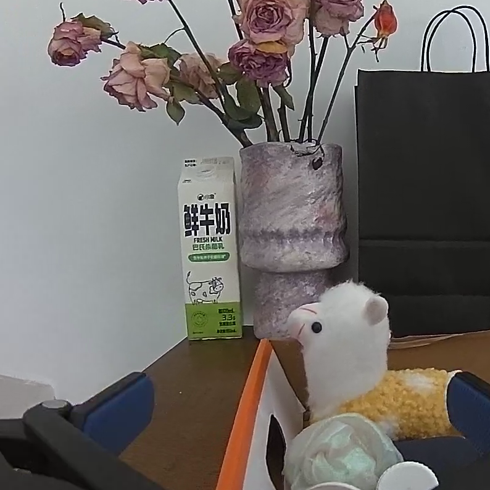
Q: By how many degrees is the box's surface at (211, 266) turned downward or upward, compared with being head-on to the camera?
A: 8° downward.
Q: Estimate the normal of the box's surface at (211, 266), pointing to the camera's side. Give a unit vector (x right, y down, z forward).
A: x=-0.06, y=0.09, z=-0.99
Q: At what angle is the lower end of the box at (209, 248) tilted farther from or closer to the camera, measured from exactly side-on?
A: 5° farther from the camera.
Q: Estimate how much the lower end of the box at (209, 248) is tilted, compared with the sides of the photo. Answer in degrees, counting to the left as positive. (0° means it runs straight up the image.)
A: -3
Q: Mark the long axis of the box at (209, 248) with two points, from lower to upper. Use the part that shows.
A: (216, 338) and (205, 157)
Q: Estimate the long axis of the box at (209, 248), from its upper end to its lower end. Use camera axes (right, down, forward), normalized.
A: x=0.05, y=1.00, z=0.08
